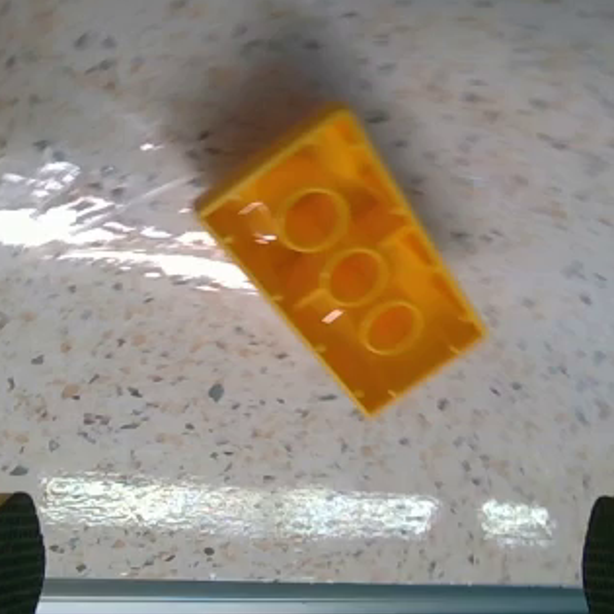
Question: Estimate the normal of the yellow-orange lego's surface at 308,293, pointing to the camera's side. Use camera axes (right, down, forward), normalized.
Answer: (0.37, 0.47, -0.80)

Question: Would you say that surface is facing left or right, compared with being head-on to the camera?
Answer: Right.

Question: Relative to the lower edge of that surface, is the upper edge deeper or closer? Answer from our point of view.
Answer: Closer.

